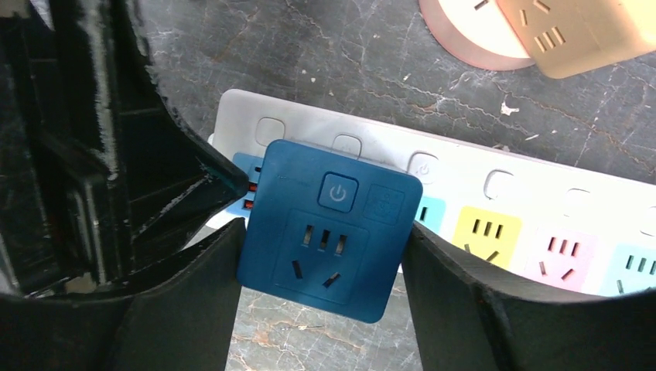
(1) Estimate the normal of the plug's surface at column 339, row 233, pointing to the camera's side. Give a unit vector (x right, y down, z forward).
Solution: [-0.04, 0.08, -1.00]
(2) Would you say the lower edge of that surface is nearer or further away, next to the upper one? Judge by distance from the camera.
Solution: Further away.
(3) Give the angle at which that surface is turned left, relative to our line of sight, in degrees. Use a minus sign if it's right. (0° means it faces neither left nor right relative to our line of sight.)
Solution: 0
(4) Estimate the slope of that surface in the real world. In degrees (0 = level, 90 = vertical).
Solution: 3°.
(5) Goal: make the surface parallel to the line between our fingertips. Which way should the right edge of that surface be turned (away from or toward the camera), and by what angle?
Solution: Turn it 2° away from the camera.
